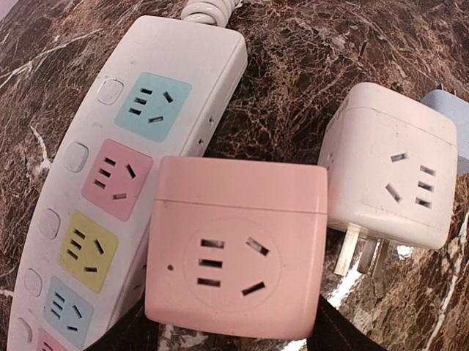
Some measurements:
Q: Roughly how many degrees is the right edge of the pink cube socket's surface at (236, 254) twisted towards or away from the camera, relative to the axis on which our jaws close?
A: towards the camera by 5 degrees
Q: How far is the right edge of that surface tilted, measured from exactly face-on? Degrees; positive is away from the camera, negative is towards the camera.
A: -5
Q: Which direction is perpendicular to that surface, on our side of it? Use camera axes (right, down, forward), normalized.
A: x=-0.09, y=-0.19, z=-0.98
